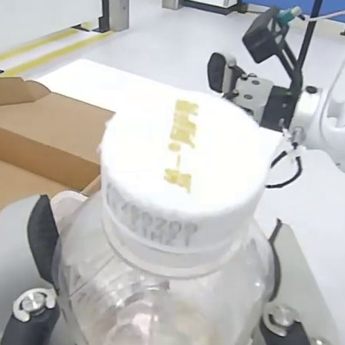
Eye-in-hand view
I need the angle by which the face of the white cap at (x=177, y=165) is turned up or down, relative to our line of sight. up by 39°
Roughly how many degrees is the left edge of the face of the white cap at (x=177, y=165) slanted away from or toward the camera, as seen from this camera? toward the camera by 6°
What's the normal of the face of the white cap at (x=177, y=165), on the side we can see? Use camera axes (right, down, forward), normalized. x=0.07, y=-0.61, z=-0.79
